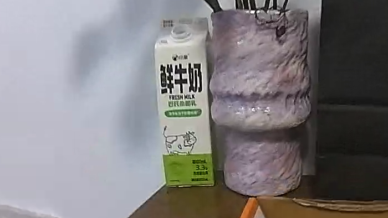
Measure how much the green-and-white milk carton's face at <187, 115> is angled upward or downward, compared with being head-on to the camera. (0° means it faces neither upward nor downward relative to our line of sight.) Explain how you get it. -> Normal (right, down, forward): x=-0.18, y=0.19, z=-0.97
Result: 12 degrees down
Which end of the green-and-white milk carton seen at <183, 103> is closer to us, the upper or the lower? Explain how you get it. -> Ends: upper <181, 19>; lower <190, 186>
Axis, lower to upper (right, down, forward): x=-0.06, y=-0.98, z=-0.17
Result: upper
